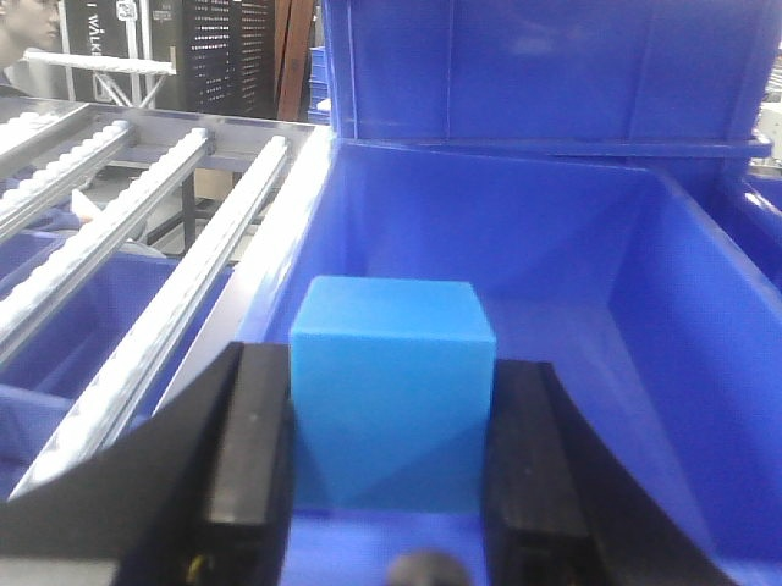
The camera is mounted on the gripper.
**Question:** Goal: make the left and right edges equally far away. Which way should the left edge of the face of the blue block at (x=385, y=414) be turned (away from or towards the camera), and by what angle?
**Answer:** 0 degrees

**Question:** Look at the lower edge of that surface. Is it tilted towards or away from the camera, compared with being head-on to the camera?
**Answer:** away

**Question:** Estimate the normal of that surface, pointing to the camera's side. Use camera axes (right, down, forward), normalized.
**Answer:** (0.00, 0.40, -0.92)

